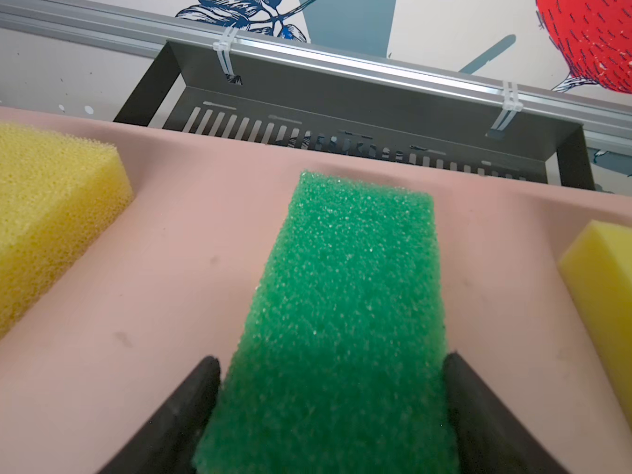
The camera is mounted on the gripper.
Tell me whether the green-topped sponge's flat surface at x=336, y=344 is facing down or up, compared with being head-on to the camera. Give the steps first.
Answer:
Normal (right, down, forward): (0.07, -0.68, -0.73)
Result: Up
